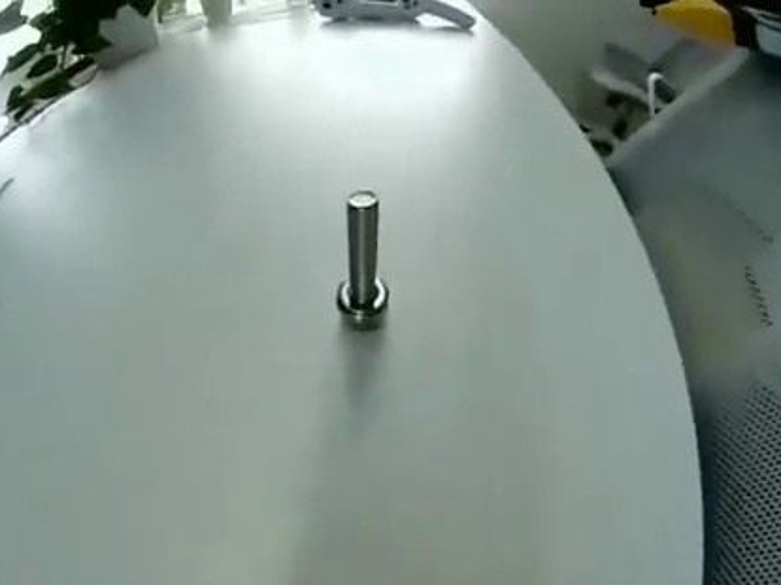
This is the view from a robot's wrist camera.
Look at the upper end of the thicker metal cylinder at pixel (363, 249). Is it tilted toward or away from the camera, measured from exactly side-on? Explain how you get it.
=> Ends: upper (362, 191); lower (362, 308)
Axis, lower to upper (right, down, forward): [0.07, -0.59, -0.80]
Result: Toward.
